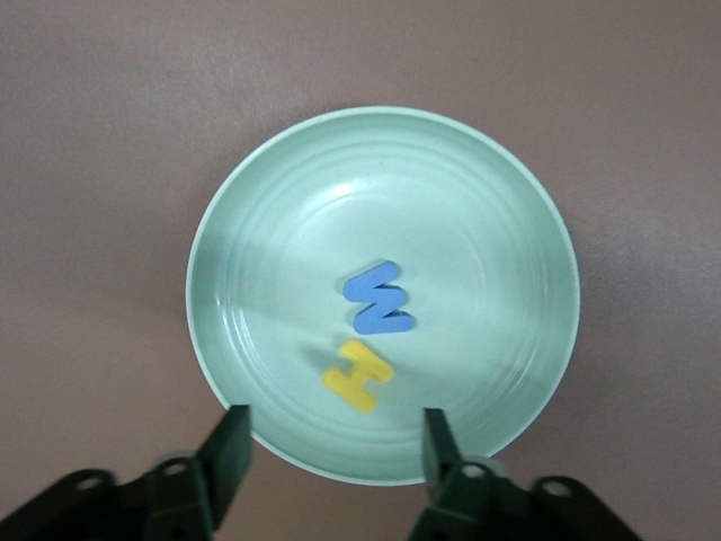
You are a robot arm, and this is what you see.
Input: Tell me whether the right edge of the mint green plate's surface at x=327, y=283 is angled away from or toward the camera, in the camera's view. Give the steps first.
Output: Normal (right, down, forward): (-0.07, 0.19, -0.98)
Result: Toward
